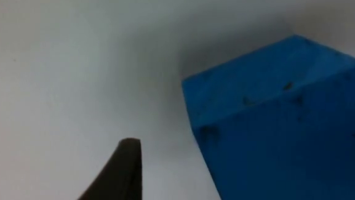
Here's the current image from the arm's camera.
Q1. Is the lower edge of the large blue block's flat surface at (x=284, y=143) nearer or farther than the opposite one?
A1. Farther

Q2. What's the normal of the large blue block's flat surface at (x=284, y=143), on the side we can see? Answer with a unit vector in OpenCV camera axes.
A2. [0.04, 0.30, -0.95]

